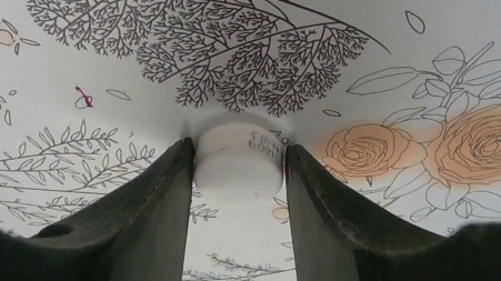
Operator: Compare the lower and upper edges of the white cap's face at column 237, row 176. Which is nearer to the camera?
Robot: Upper.
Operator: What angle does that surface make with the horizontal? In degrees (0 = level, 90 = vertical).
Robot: 2 degrees.
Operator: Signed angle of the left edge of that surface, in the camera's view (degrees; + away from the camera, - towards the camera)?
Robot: 4
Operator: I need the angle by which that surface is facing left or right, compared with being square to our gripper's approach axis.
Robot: 2 degrees left.
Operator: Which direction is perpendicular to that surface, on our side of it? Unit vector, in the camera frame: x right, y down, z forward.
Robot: x=-0.02, y=0.69, z=-0.72
